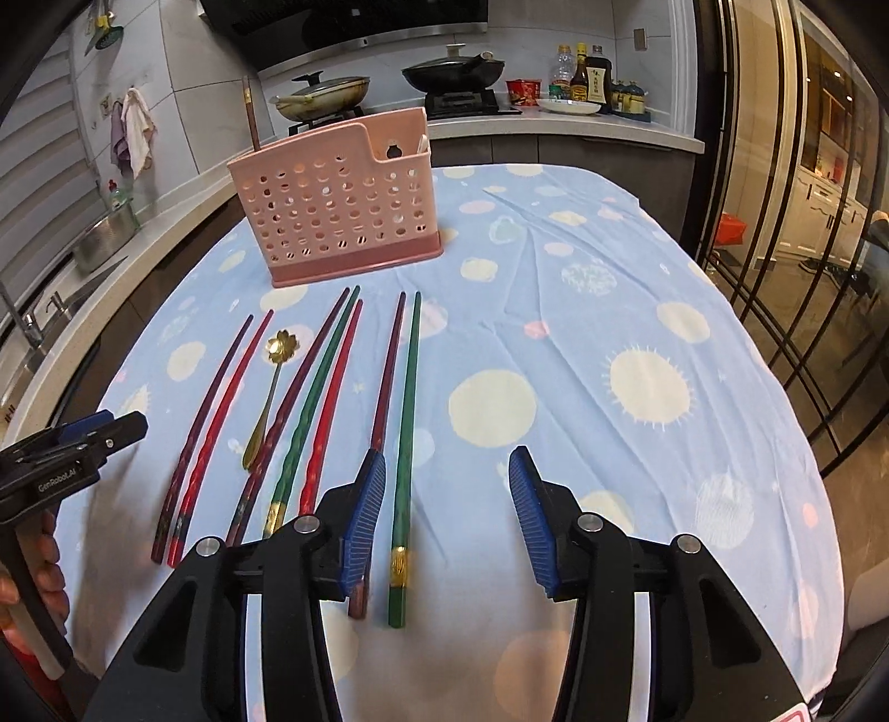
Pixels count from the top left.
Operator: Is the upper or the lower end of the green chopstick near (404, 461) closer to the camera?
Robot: lower
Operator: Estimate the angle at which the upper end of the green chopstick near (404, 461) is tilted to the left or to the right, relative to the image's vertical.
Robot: right by 4 degrees
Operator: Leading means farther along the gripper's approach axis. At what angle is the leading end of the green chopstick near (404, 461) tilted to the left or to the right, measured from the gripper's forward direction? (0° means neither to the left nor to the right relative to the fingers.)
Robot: 0 degrees
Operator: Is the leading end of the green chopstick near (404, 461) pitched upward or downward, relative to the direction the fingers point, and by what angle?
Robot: up by 34 degrees
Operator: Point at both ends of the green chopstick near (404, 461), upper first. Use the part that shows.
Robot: (419, 291) and (397, 628)
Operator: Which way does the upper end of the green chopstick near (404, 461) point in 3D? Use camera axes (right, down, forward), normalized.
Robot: [0.00, -0.73, 0.69]
